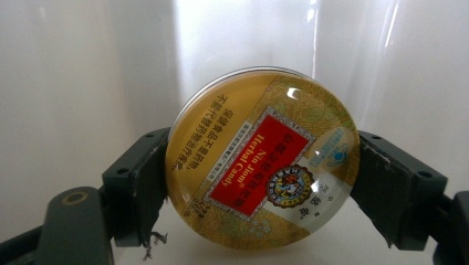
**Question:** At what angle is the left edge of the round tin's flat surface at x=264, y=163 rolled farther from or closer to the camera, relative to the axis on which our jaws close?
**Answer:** 3 degrees closer to the camera

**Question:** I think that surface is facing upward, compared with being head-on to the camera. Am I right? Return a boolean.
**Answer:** false

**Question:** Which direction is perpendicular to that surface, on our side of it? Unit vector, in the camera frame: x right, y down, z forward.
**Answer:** (0.06, 0.28, -0.96)

